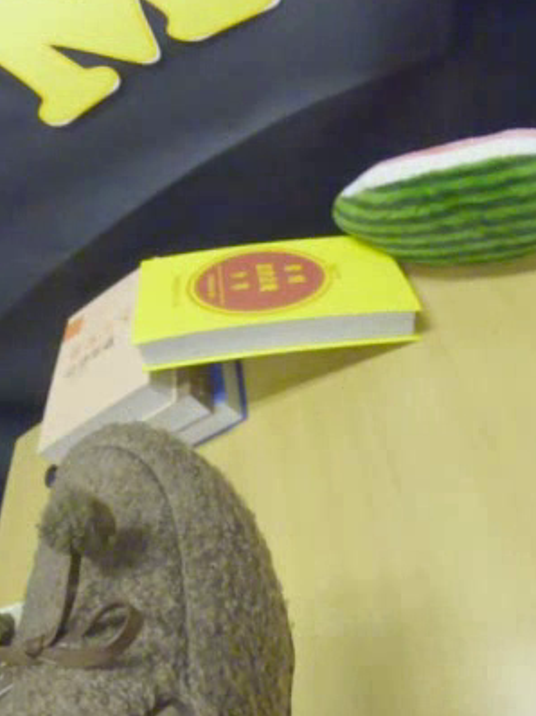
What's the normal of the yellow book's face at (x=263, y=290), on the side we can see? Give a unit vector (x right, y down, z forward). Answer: x=-0.10, y=-0.78, z=-0.62
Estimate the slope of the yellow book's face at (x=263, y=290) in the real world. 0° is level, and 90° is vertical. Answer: 28°
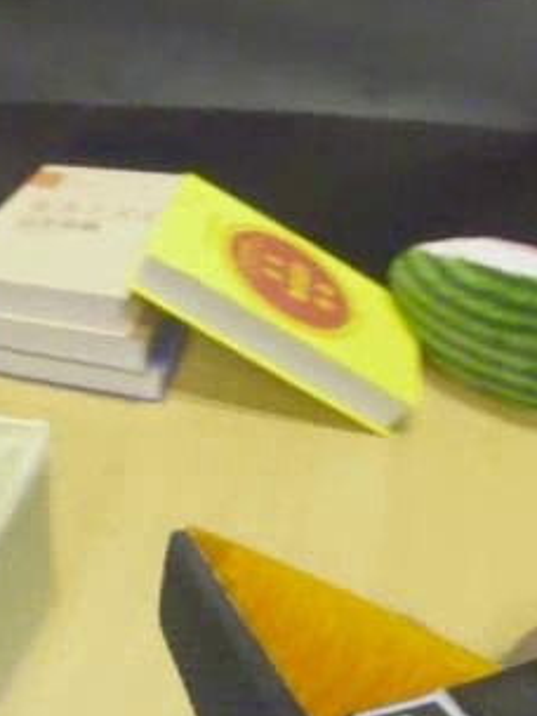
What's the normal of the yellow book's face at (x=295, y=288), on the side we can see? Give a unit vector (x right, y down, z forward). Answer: x=0.57, y=-0.63, z=-0.53
